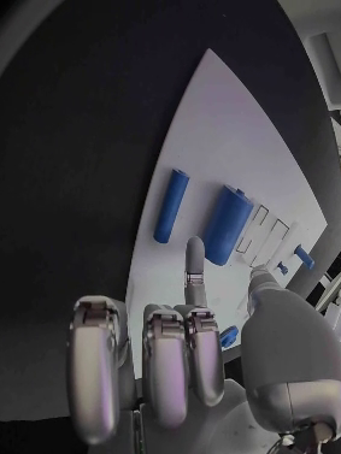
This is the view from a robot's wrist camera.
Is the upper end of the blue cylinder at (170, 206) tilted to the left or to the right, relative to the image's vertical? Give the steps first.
Ends: upper (182, 171); lower (159, 242)
Result: right
